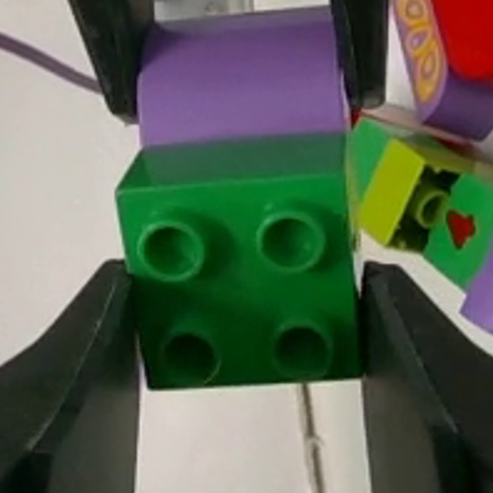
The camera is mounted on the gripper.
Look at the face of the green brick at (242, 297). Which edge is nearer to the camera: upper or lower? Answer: upper
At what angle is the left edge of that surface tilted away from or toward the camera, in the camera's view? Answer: 4° away
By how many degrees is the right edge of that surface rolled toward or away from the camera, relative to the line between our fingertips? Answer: 2° toward
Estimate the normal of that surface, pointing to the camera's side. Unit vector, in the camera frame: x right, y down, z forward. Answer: [-0.06, 0.31, -0.95]
